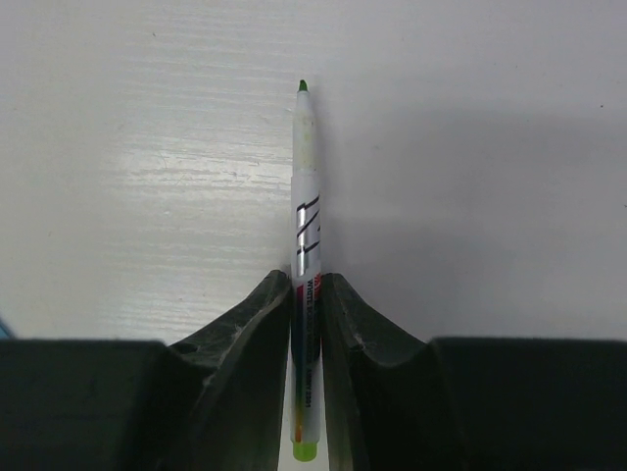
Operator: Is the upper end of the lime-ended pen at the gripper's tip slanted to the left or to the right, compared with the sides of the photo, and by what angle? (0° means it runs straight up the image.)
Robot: 0 degrees
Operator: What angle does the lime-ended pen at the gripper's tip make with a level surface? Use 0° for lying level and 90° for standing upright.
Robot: 11 degrees
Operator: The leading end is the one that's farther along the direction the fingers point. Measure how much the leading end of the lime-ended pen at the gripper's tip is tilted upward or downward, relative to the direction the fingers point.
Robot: Up by 37 degrees
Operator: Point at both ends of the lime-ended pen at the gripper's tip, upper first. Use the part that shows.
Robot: [304, 80] and [307, 460]
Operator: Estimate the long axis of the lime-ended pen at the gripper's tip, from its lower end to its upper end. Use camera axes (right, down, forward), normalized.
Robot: x=-0.01, y=-1.00, z=0.05
